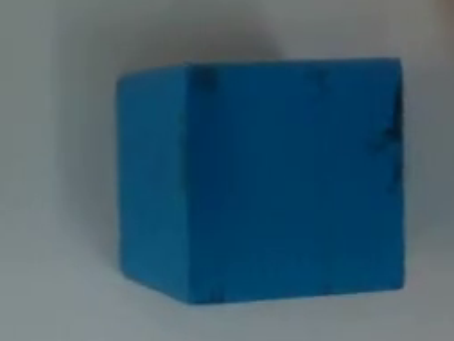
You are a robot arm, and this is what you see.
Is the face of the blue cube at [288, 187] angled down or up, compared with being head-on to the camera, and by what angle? 1° down
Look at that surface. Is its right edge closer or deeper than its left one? deeper
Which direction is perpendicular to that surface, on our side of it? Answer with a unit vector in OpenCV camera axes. x=0.37, y=0.00, z=-0.93
